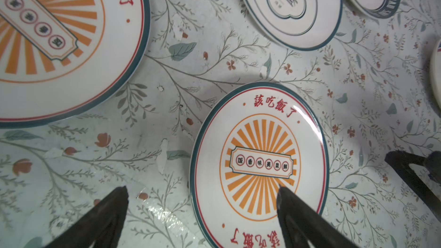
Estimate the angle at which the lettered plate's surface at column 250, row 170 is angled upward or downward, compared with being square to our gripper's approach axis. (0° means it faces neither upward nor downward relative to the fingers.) 33° up.
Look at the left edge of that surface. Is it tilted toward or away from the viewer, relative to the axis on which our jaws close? Toward.
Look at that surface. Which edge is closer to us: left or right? Left.
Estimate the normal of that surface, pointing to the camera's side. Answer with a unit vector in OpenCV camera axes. [0.41, 0.00, -0.91]
